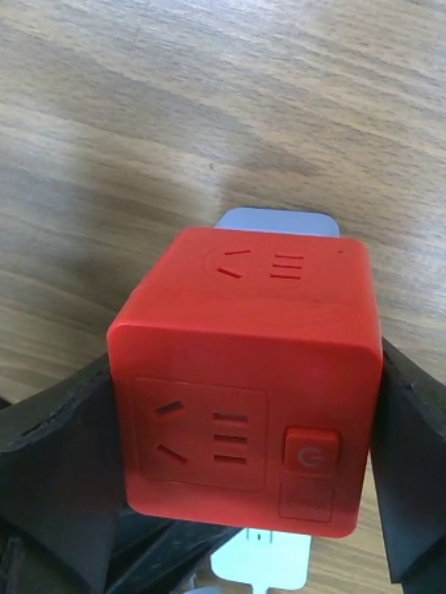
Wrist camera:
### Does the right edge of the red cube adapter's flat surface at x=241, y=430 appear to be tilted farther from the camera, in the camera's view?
no

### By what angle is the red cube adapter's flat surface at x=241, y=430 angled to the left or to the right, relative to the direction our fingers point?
8° to the left

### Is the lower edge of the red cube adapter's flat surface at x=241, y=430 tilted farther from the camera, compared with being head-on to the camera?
yes

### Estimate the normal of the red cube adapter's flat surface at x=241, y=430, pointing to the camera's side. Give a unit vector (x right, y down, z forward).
(-0.20, 0.45, -0.87)

